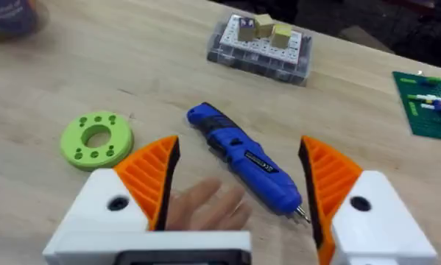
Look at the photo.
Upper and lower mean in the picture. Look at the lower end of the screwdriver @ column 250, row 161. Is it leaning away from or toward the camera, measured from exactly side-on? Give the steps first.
Ends: lower column 309, row 223; upper column 195, row 104
Axis, upper to lower (right, down, forward): x=0.64, y=0.67, z=-0.37
Result: Toward.
